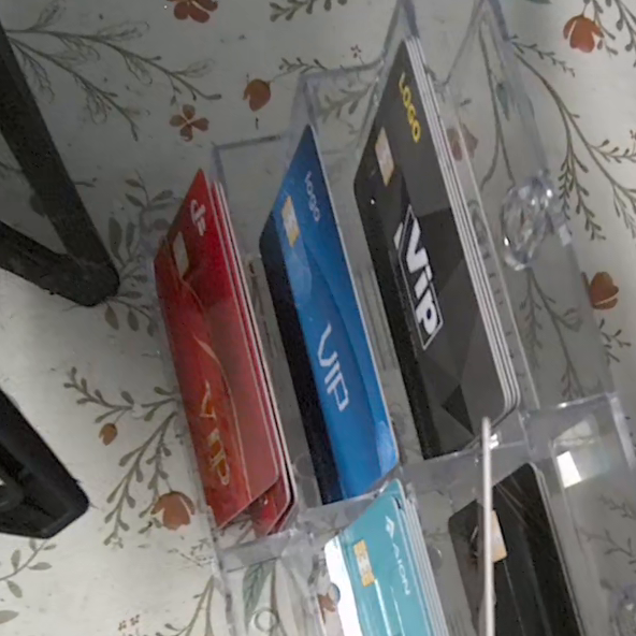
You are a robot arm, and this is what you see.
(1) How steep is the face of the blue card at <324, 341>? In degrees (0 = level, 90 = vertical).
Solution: 70 degrees
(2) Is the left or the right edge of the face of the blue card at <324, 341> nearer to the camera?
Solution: the right edge
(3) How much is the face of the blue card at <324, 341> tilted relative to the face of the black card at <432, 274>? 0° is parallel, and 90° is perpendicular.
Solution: 2 degrees
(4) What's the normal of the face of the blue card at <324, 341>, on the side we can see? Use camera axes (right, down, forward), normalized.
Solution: x=-0.92, y=0.04, z=-0.39
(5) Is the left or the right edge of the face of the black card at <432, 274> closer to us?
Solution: the right edge
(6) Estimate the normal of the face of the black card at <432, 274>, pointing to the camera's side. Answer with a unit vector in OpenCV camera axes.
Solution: x=-0.92, y=0.08, z=-0.37
